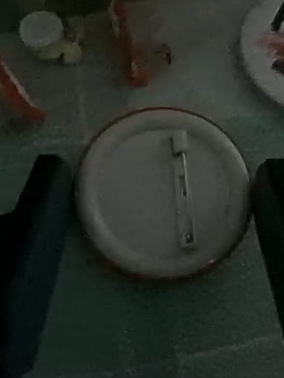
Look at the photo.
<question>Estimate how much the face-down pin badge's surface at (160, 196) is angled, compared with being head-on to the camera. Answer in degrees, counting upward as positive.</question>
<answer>11</answer>
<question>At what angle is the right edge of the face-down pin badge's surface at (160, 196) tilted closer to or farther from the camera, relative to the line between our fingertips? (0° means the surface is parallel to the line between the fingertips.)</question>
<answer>3 degrees farther from the camera</answer>
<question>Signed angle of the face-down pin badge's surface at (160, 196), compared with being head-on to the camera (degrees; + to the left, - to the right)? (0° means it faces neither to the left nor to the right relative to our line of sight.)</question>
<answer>-4</answer>
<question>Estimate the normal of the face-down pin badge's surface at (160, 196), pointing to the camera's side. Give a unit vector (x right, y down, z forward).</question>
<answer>[0.03, -0.21, -0.98]</answer>
